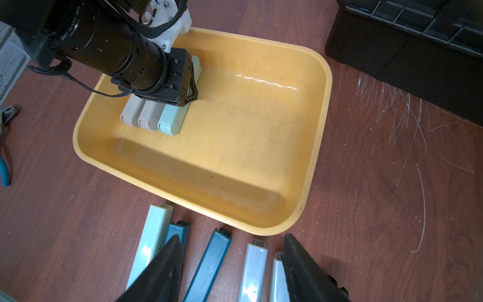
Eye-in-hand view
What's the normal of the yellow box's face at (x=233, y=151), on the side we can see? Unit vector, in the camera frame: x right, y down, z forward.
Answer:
(-0.08, -0.26, -0.96)
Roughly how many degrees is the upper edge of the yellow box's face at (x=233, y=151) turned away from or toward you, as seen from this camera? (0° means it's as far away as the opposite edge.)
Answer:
away from me by 15 degrees
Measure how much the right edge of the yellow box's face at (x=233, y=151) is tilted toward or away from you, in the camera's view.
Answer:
toward me by 7 degrees
